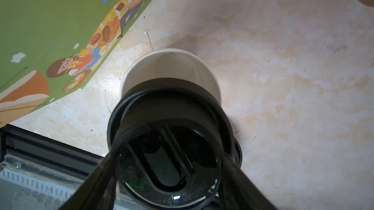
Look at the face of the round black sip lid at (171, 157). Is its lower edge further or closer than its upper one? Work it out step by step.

Normal (right, down, forward): x=0.07, y=0.43, z=-0.90
Result: Further.

